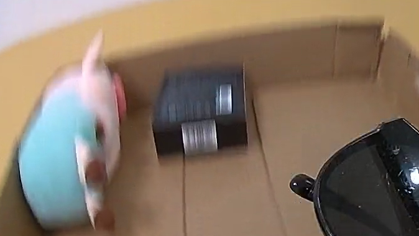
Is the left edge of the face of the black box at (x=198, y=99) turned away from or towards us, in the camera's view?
away from us
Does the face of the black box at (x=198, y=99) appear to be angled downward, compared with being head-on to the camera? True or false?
false
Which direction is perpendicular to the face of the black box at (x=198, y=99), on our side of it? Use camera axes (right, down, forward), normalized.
(-0.10, -0.82, -0.56)
